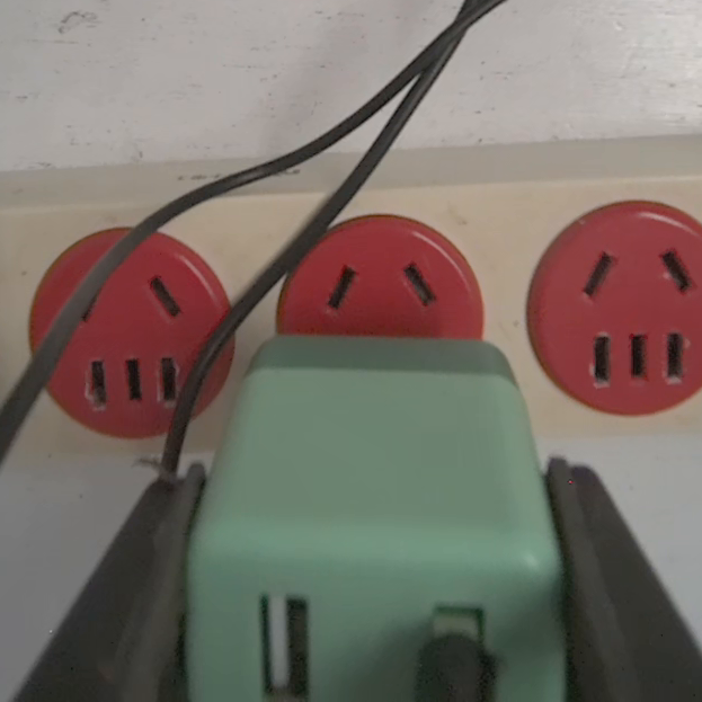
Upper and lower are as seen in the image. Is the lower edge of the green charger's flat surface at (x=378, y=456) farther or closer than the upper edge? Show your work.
Normal (right, down, forward): (0.03, -0.90, -0.43)
Result: Closer.

